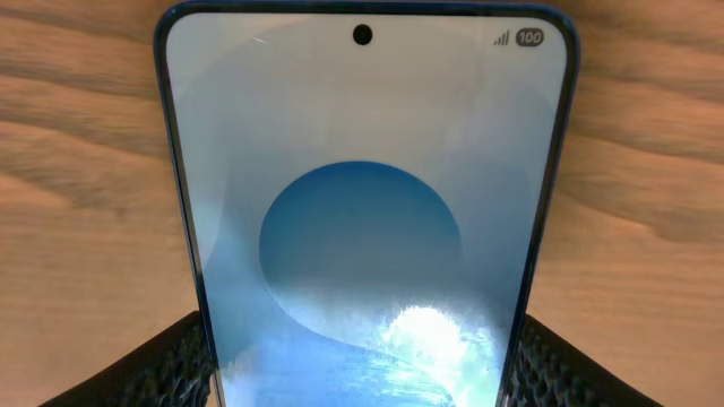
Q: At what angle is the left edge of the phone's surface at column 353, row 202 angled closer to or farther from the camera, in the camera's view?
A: farther by 4°
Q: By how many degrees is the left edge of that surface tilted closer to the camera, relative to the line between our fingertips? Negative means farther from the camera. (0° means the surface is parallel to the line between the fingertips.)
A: -2
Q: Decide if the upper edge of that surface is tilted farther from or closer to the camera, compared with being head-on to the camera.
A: closer
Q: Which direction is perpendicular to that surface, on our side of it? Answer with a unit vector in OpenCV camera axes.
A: (-0.04, 0.34, -0.94)
